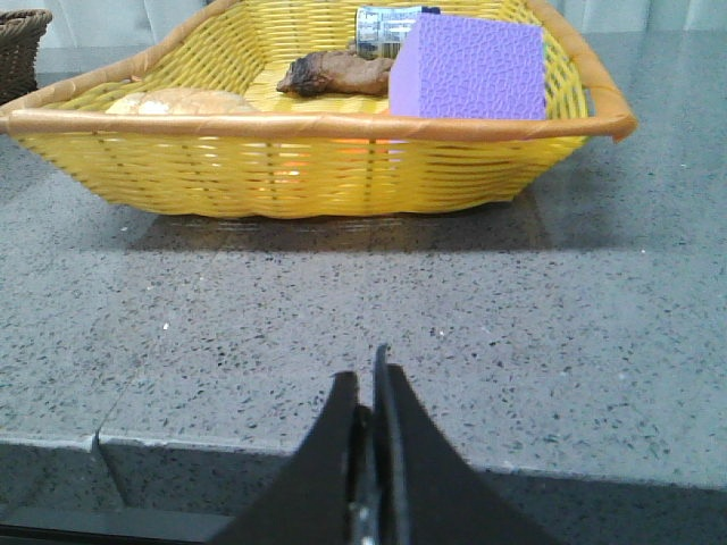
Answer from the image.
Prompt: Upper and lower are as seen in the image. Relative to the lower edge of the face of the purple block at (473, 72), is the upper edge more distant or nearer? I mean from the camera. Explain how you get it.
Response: Normal (right, down, forward): x=0.12, y=-0.15, z=-0.98
Result: More distant.

